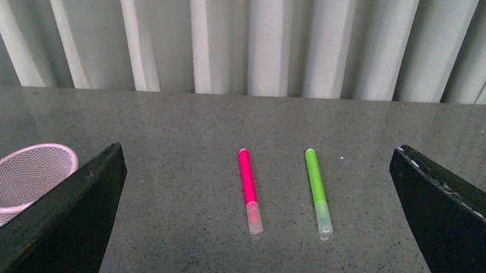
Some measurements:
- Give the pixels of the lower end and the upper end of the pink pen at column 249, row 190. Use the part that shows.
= column 256, row 234 and column 242, row 149
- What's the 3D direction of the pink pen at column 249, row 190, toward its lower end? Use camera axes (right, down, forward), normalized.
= x=0.11, y=0.65, z=-0.75
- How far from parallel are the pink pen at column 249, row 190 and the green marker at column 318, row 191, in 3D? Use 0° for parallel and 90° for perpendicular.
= 8°
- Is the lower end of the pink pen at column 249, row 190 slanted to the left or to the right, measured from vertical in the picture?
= to the right
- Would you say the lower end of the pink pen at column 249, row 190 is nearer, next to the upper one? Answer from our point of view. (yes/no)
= yes
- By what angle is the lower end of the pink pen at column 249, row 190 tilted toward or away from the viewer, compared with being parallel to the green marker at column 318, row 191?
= 0°
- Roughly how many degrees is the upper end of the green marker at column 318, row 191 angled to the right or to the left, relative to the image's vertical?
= to the left by 11°
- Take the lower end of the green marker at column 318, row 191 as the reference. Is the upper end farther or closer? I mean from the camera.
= farther
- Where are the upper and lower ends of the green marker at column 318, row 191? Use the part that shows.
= column 309, row 148 and column 327, row 239
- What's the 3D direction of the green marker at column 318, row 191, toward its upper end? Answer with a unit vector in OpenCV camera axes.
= x=0.03, y=-0.67, z=0.74
